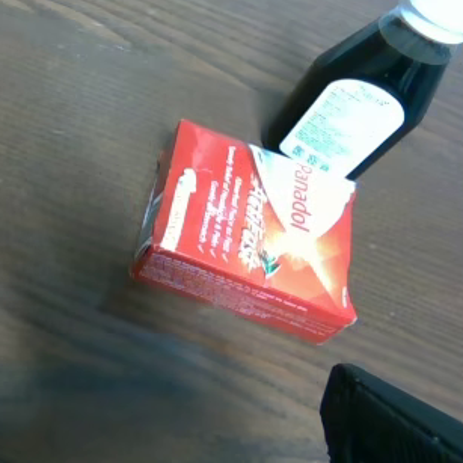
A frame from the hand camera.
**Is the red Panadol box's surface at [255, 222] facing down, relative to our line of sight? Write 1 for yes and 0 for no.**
0

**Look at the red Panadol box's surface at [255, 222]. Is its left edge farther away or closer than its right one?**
Closer.

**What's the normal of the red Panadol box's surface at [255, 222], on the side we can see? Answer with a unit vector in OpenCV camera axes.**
x=0.41, y=-0.43, z=-0.80

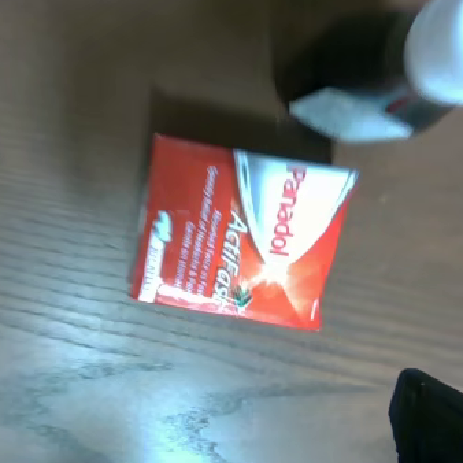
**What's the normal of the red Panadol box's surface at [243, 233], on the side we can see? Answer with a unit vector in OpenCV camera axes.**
x=0.19, y=0.20, z=-0.96

